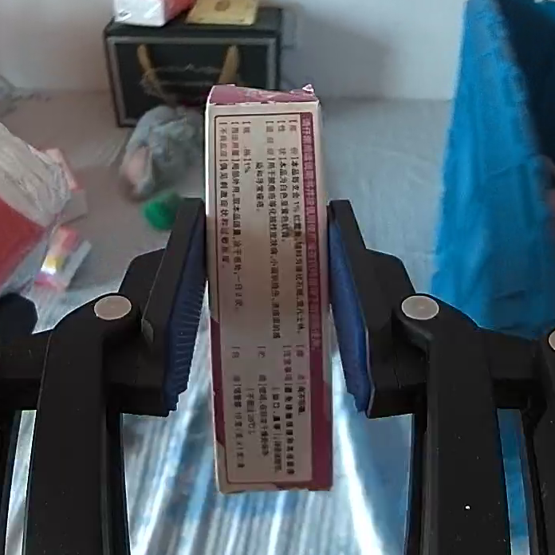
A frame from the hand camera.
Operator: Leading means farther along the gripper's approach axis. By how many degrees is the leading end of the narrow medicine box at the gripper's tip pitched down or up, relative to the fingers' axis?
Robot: 53 degrees up.
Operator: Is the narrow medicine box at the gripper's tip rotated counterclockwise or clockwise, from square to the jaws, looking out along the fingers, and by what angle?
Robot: 1 degree counterclockwise.
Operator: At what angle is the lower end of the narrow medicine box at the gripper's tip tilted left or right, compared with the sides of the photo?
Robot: 1 degree right.
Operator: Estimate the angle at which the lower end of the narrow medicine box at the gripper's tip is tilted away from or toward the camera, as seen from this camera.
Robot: 3 degrees away.
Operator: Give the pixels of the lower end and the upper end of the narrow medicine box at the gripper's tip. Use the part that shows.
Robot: <272, 493> and <265, 85>
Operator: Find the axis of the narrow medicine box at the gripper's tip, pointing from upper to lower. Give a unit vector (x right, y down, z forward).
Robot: [0.02, 1.00, 0.01]
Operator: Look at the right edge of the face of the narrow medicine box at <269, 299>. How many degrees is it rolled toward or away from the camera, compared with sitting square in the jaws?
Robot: 1 degree toward.
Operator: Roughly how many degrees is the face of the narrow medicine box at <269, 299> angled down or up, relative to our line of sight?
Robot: 3 degrees down.
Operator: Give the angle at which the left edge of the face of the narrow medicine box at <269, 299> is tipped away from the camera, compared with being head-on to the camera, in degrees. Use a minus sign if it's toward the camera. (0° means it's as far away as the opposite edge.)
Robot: 0
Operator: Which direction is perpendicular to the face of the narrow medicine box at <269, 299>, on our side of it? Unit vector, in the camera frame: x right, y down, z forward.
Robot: [0.01, 0.01, -1.00]
